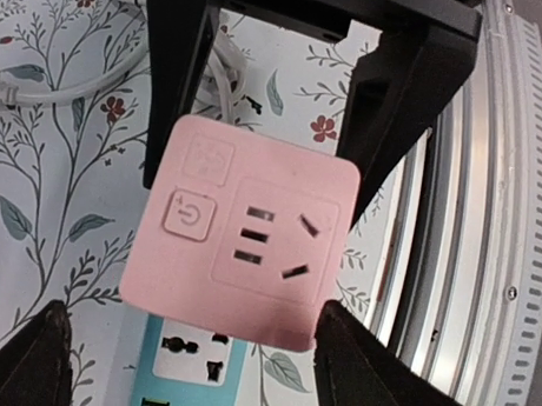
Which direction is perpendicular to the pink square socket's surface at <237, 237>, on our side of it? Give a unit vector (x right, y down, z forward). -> x=0.21, y=-0.12, z=-0.97
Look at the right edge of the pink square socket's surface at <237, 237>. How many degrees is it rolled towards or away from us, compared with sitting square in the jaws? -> away from us by 1 degree
